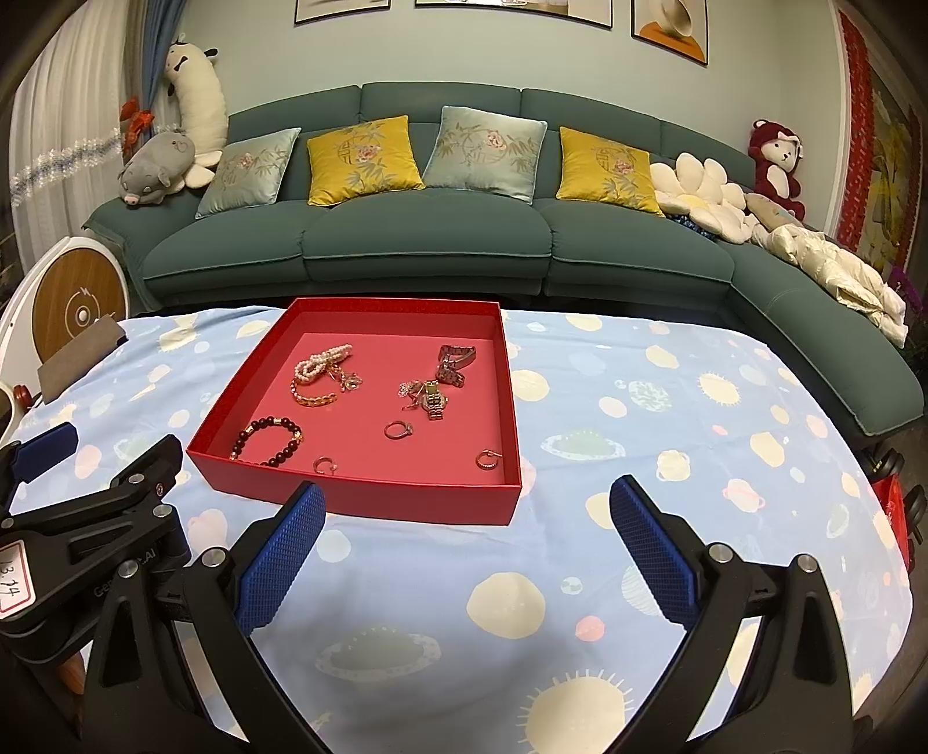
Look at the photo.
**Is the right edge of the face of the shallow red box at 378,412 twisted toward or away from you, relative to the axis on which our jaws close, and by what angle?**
away by 2°

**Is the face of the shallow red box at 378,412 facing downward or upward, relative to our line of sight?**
up

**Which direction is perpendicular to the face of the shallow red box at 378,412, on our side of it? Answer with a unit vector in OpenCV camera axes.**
[0.05, -0.78, -0.63]

